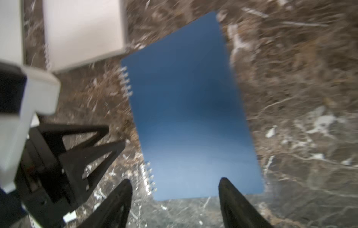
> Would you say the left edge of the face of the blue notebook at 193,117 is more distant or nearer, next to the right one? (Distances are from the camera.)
More distant.
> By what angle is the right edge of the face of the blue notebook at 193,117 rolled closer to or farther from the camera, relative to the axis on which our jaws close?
Closer by 18 degrees.
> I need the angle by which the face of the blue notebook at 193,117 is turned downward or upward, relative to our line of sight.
Down by 4 degrees.
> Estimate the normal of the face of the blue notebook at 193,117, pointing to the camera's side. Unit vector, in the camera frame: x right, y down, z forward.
[-0.28, 0.05, -0.96]
